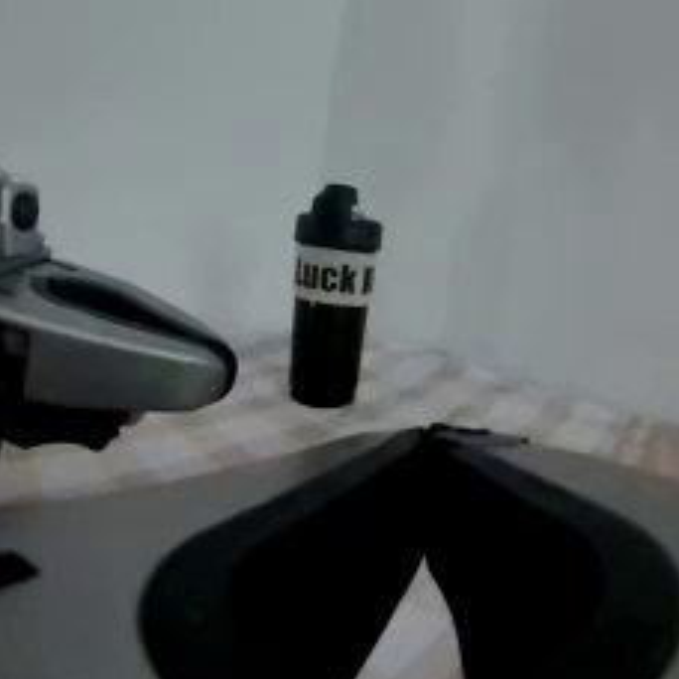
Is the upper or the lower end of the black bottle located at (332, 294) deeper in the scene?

Lower

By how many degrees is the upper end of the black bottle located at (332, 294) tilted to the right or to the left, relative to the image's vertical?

7 degrees right

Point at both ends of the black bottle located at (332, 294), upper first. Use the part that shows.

(347, 185) and (319, 407)

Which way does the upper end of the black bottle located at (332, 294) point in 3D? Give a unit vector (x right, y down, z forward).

(0.12, -0.94, -0.32)

